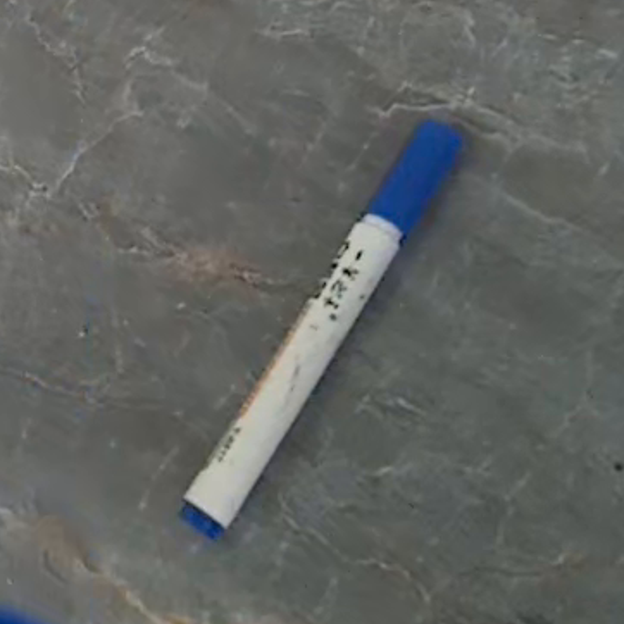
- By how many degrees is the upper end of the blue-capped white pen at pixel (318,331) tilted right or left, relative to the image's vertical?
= right by 32°
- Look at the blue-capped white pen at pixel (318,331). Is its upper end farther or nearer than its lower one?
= farther
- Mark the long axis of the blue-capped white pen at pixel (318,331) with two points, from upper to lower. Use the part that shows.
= (448,124) and (194,529)
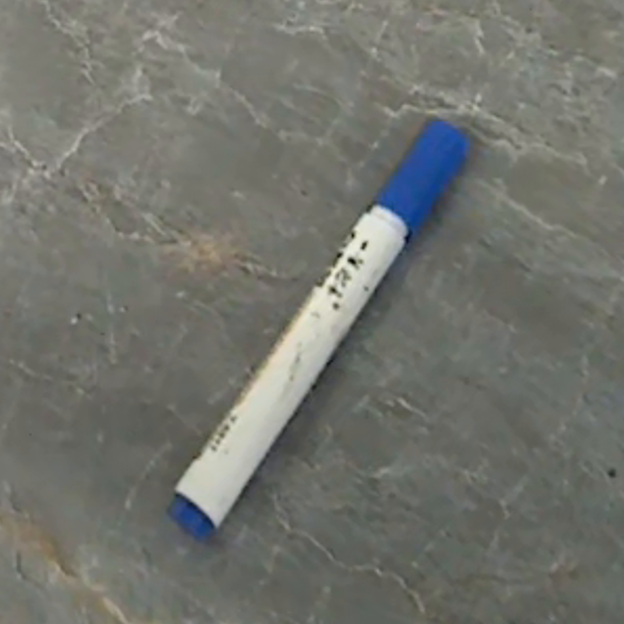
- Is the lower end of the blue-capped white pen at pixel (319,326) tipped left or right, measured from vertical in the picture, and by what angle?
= left by 34°
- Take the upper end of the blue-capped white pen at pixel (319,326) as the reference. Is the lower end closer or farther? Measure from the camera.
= closer
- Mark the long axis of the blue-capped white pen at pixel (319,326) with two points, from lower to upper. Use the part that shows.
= (183,525) and (455,126)
